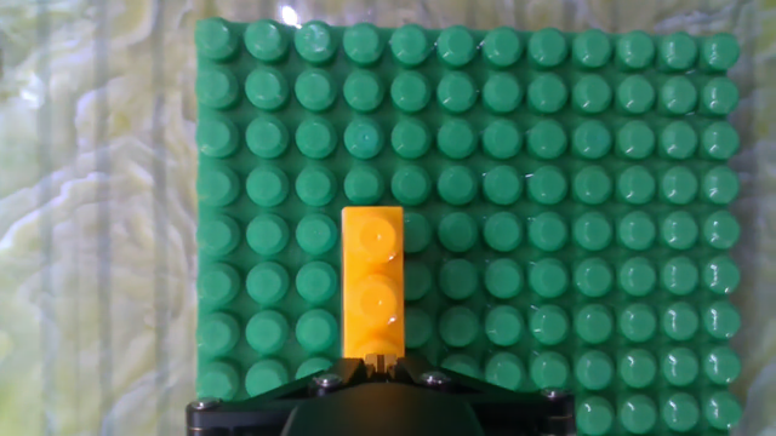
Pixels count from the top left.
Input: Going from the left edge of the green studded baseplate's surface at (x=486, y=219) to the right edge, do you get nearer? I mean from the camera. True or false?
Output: false
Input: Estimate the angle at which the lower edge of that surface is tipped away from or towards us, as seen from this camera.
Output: away by 1°
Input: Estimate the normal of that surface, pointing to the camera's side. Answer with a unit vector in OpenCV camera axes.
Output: [0.10, 0.01, -0.99]
